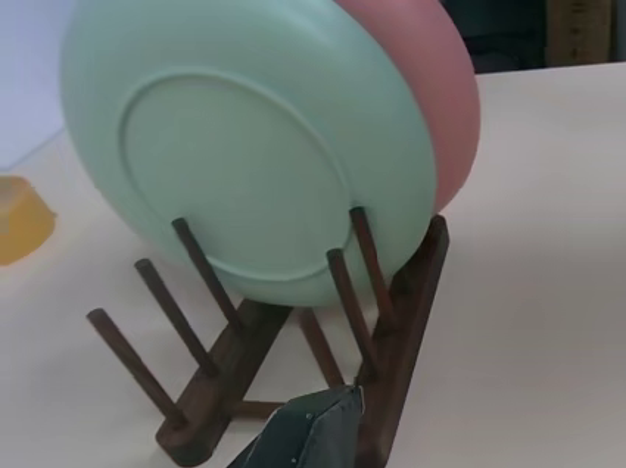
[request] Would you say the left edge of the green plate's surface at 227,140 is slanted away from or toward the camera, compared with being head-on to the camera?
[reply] away from the camera
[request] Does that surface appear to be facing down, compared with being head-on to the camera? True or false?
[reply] true
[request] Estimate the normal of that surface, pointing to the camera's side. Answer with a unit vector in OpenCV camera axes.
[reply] x=-0.32, y=0.56, z=-0.77
